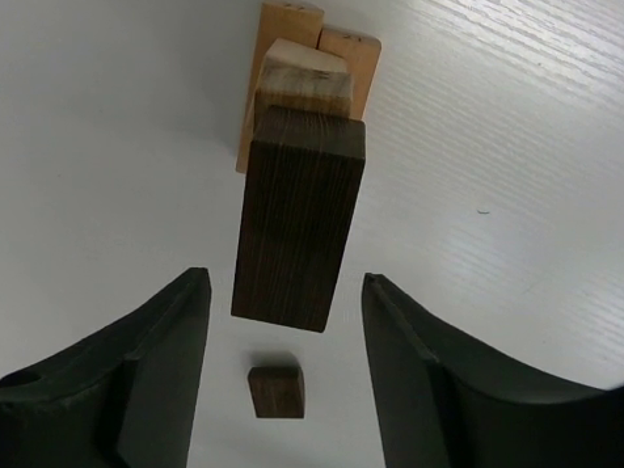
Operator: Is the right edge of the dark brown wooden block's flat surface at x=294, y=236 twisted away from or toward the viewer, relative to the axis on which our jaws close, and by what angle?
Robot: Toward by 7 degrees
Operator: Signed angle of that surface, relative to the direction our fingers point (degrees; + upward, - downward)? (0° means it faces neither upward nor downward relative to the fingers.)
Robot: 20
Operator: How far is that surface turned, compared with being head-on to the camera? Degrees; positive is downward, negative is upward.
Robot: 32
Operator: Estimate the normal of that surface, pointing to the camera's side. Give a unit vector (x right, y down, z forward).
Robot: x=-0.08, y=0.53, z=-0.85
